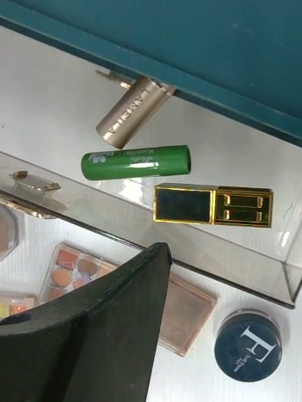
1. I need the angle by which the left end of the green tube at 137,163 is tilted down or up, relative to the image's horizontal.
Down by 5°.
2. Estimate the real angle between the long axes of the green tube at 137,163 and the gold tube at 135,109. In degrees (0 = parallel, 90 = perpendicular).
40°.
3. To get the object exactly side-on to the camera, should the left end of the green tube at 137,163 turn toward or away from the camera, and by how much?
Turn it toward the camera by 20°.
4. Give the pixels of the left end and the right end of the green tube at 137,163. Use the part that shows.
81,168 and 190,159
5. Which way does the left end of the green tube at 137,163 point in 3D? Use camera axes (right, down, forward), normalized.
x=-0.95, y=0.08, z=0.31
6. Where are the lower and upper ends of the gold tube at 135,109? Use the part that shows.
104,140 and 165,77
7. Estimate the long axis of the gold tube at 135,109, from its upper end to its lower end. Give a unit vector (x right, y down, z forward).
x=-0.67, y=0.69, z=0.27
